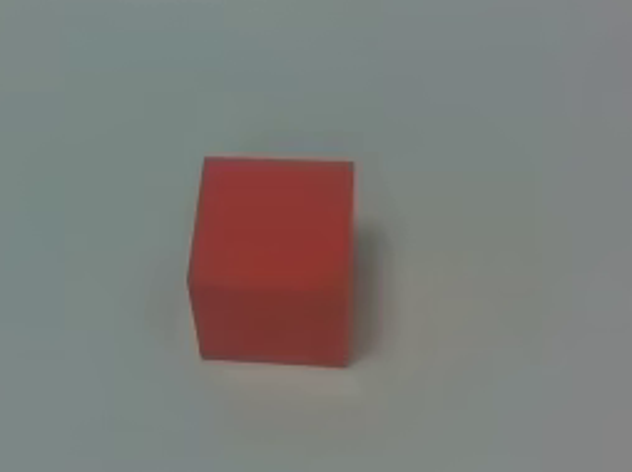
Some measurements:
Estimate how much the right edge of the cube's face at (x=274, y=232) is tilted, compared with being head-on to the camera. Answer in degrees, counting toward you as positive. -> 4
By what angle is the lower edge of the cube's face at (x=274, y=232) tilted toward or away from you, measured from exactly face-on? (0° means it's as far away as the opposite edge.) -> toward by 36°
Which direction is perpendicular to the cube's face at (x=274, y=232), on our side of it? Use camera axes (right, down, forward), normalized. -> x=-0.04, y=-0.58, z=-0.81
